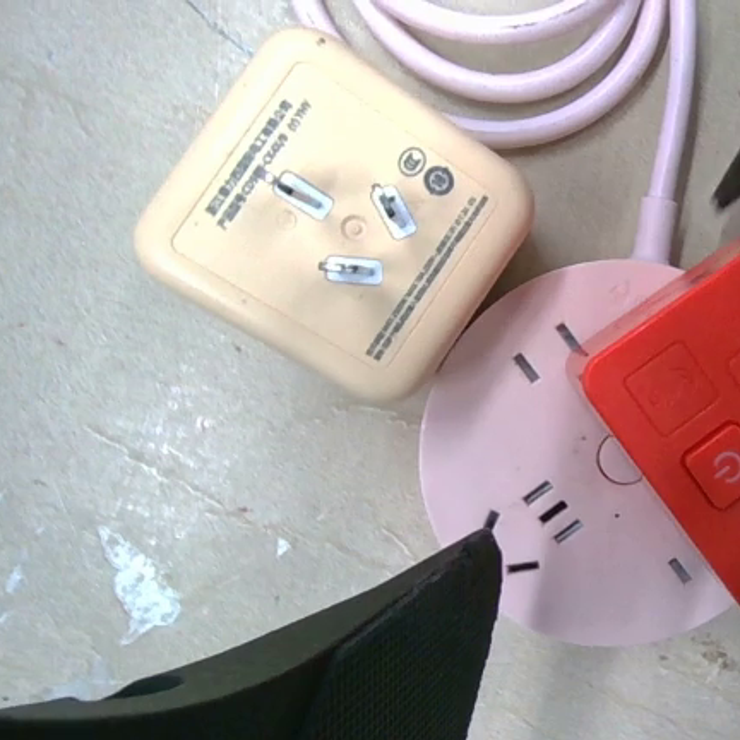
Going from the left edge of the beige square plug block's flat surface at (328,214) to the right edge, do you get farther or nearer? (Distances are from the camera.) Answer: nearer
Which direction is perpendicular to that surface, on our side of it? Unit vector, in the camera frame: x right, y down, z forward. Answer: x=-0.21, y=0.07, z=-0.97
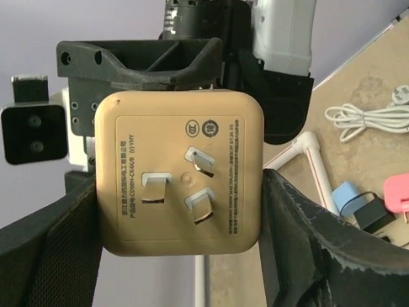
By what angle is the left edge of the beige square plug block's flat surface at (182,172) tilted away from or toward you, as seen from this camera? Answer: 0°
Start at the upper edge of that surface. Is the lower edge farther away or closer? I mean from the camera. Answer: farther away
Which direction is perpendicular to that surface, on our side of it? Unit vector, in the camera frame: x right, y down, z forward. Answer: x=0.06, y=0.10, z=-0.99
